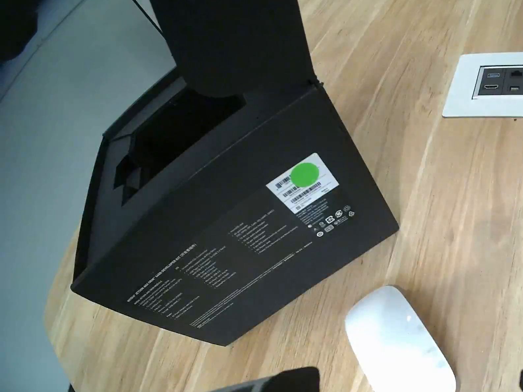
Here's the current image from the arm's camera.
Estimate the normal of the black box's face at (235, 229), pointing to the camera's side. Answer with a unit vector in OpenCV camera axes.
x=0.19, y=0.58, z=-0.79
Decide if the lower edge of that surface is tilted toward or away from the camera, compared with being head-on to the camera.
away
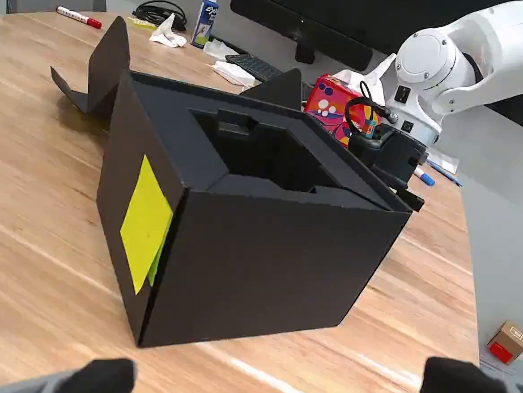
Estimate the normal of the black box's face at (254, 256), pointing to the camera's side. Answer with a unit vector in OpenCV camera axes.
x=0.39, y=0.55, z=-0.73
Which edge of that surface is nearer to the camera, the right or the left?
left
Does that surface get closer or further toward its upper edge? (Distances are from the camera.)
closer
